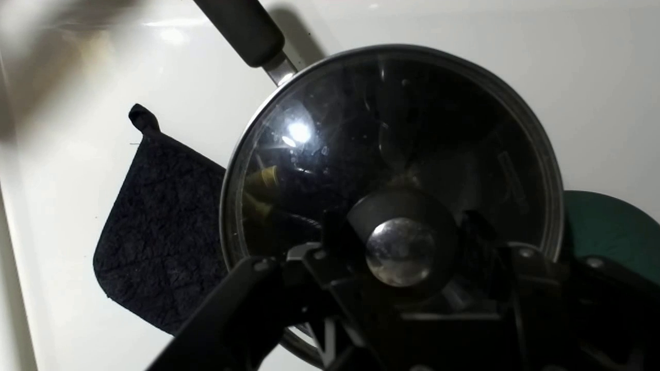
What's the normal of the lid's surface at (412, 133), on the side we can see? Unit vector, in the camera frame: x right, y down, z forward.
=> x=0.02, y=0.11, z=-0.99
